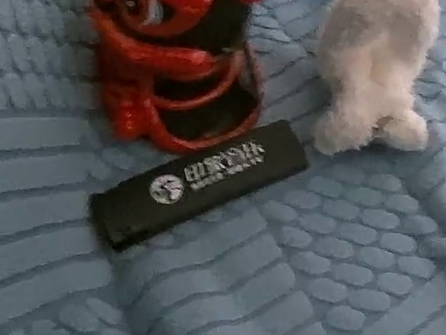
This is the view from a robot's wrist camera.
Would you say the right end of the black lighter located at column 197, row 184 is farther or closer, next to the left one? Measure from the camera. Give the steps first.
Ends: right column 302, row 141; left column 95, row 231
Axis, left to right (right, down, forward): [0.90, -0.35, 0.24]
Result: farther
